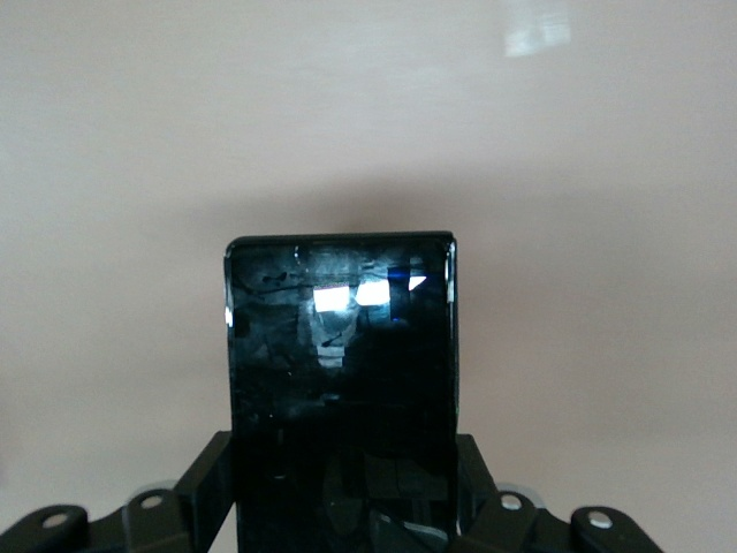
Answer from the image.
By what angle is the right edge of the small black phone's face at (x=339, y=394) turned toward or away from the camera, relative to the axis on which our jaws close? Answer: 6 degrees toward the camera
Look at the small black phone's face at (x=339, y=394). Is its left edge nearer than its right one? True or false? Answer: false
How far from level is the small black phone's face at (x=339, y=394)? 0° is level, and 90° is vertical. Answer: 14 degrees
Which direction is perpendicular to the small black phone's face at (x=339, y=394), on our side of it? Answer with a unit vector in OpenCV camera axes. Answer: x=-0.12, y=0.07, z=-0.99
